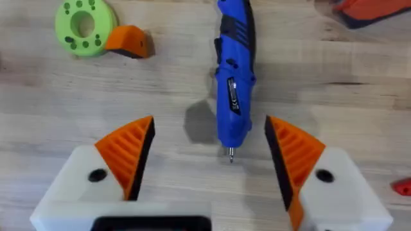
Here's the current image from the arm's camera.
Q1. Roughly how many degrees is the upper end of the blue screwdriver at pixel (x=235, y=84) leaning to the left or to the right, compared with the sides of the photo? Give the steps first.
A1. Ends: upper (x=239, y=0); lower (x=230, y=162)
Result: 3° right

